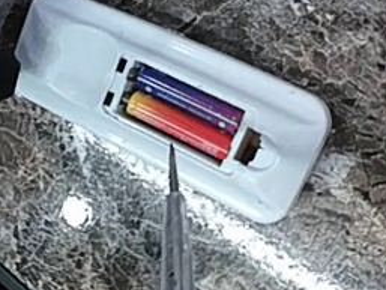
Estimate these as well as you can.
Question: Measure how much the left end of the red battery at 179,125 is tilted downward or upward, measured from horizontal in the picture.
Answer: 27 degrees upward

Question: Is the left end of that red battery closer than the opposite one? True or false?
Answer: false

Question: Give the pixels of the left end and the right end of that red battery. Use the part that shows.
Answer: 129,100 and 230,151

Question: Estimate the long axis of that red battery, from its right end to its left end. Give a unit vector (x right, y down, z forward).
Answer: (-0.85, -0.44, 0.29)

